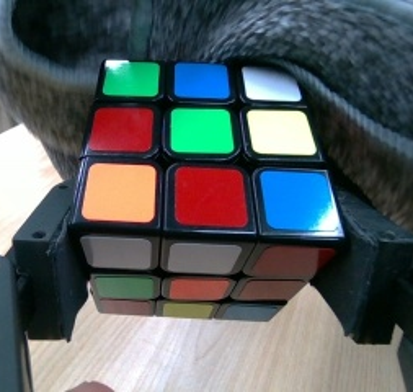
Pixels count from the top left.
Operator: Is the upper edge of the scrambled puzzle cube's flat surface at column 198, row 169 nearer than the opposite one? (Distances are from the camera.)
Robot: no
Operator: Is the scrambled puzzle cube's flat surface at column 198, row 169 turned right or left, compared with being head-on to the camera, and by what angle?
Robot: 8 deg right
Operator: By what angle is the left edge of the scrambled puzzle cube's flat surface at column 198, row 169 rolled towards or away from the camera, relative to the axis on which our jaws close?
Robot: 1 deg towards
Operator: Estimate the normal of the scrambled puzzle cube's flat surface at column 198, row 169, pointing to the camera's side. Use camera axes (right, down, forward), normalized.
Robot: [0.14, -0.48, -0.87]
